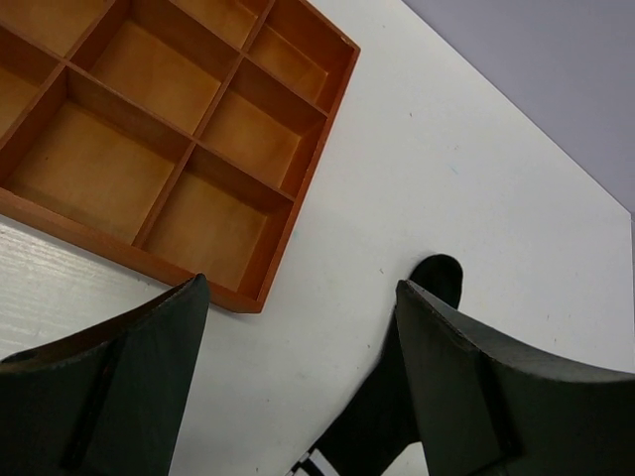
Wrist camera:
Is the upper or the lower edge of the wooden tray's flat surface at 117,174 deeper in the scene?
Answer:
The upper edge
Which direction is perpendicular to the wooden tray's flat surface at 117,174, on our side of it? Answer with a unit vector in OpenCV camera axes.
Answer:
(0.54, -0.15, -0.83)
